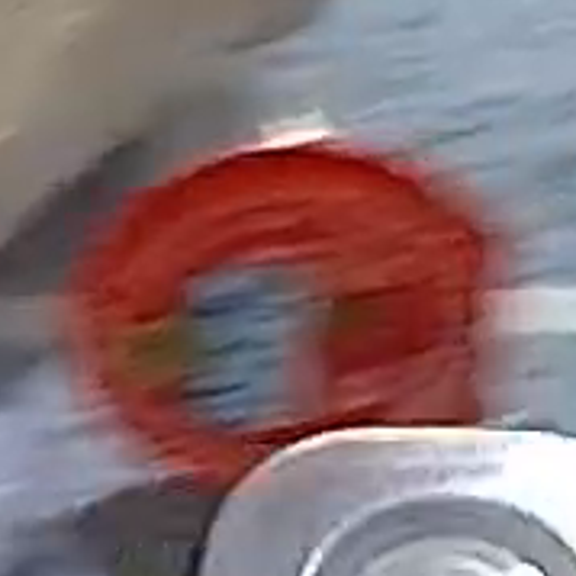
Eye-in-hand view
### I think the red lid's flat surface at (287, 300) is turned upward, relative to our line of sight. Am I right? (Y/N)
N

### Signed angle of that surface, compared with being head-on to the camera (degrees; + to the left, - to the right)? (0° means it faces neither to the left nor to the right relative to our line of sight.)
-10

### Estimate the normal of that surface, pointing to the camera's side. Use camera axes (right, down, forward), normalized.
x=0.14, y=0.59, z=-0.80

